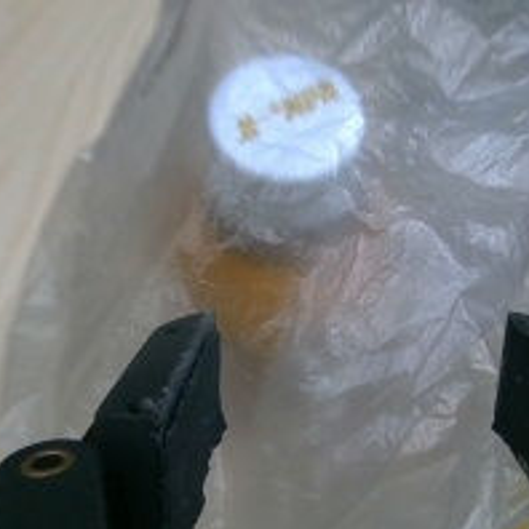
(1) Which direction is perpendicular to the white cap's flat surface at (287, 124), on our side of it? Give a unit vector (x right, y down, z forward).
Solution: [-0.02, -0.40, -0.92]
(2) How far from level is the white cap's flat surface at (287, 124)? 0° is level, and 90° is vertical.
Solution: 3°
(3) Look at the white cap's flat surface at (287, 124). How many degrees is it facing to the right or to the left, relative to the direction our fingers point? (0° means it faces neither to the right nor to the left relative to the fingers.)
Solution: 3° to the right
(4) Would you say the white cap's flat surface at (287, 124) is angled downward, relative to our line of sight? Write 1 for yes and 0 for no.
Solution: 0
